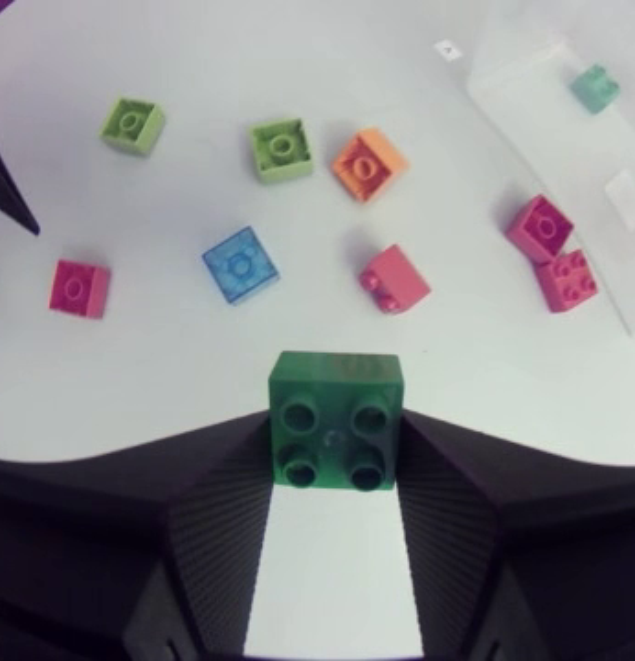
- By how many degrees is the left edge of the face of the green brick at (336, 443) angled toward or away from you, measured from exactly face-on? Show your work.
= Normal (right, down, forward): x=-0.13, y=0.26, z=-0.96
Result: Away by 5°.
